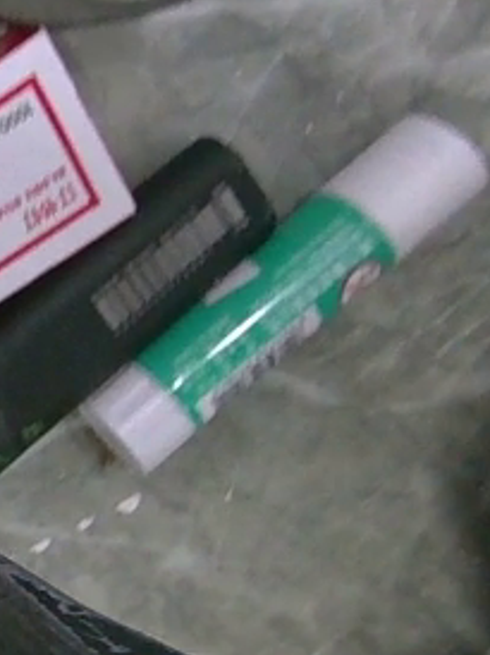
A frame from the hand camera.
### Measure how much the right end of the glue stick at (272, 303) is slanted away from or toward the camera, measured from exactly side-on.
away from the camera by 18°

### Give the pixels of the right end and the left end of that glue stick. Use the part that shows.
(460, 133) and (113, 448)

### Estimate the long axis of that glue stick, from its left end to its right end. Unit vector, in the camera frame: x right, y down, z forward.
x=0.67, y=-0.68, z=0.28

